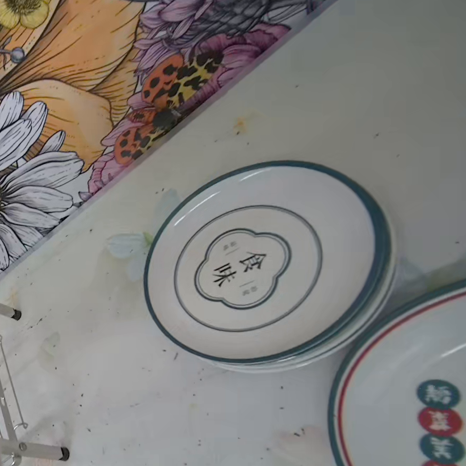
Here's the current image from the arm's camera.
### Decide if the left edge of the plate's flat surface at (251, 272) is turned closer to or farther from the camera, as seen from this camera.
farther

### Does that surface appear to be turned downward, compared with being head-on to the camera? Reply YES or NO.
NO

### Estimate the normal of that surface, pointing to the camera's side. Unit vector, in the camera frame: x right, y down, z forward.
[-0.31, -0.41, -0.86]

